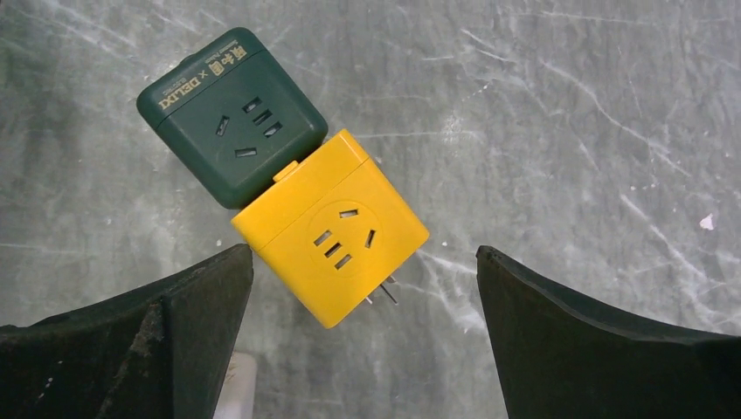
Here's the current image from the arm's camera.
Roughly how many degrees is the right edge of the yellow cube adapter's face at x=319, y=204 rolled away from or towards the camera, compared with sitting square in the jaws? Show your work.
Normal (right, down, forward): [0.25, 0.00, -0.97]
Line between the fingertips: [1.00, 0.00, -0.02]
Result: 16° away

